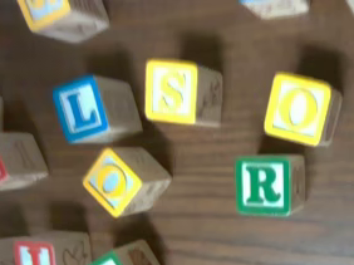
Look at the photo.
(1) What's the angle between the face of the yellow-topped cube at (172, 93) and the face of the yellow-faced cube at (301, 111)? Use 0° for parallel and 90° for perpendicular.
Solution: 1°
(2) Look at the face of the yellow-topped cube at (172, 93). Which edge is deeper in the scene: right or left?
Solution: The left edge
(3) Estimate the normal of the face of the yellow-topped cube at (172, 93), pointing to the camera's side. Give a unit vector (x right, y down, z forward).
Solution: x=-0.52, y=0.00, z=-0.85
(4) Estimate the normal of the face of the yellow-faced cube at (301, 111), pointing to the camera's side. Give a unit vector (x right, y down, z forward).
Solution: x=-0.54, y=-0.01, z=-0.84
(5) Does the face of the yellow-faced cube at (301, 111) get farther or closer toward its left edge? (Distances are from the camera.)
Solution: Farther
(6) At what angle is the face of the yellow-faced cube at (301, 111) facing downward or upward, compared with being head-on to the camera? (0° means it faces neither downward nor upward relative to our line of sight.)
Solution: Upward by 4°
